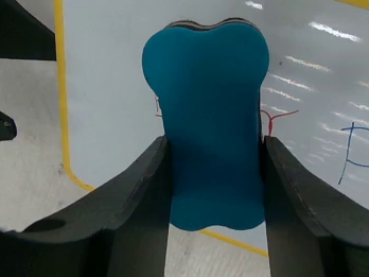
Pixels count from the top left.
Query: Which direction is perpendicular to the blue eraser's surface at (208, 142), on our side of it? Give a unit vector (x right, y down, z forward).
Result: [-0.12, 0.43, -0.89]
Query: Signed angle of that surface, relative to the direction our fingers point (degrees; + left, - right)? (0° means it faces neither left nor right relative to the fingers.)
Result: 2
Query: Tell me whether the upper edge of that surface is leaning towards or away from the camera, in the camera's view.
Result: Towards the camera.
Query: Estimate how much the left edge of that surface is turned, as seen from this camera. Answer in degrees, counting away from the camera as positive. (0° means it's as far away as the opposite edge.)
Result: 4
